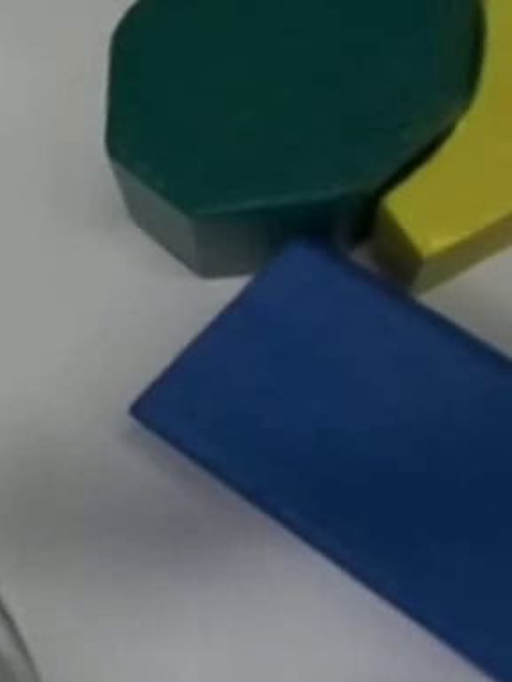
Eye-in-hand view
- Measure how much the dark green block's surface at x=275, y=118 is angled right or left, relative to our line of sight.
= left by 3 degrees
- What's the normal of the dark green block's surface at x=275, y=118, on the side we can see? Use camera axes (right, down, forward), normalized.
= [-0.06, 0.07, -1.00]
